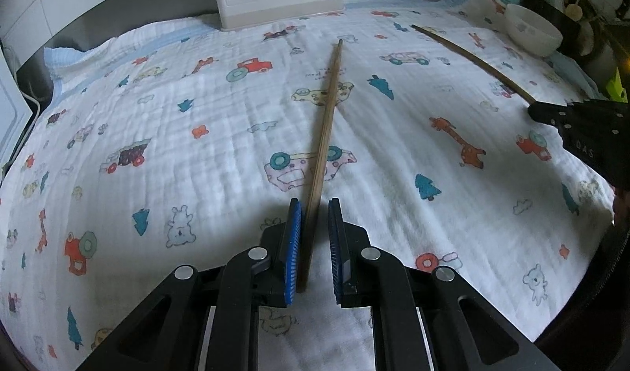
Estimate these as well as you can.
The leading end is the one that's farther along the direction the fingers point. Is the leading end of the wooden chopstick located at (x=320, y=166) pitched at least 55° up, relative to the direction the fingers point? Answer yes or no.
No.

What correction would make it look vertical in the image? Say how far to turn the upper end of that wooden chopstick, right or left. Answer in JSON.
{"turn": "left", "degrees": 9}

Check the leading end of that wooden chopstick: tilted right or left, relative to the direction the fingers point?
Right.

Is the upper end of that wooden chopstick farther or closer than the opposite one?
Farther.

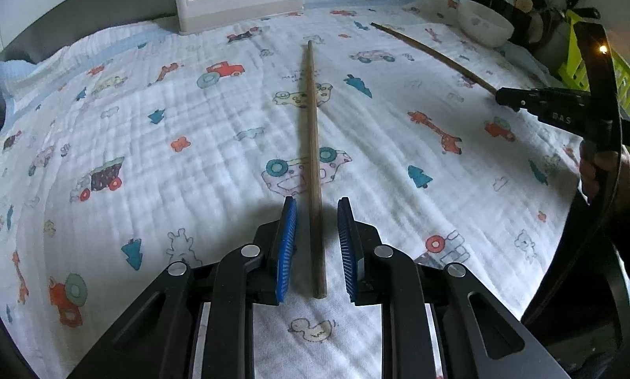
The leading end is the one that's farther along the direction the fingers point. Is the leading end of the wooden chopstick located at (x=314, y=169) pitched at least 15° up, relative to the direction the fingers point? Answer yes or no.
Yes.

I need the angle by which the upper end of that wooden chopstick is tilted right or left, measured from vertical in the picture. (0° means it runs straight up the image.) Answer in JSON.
{"direction": "left", "degrees": 2}

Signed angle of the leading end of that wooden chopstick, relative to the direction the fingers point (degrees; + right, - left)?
-2

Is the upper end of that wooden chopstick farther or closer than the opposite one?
Farther.

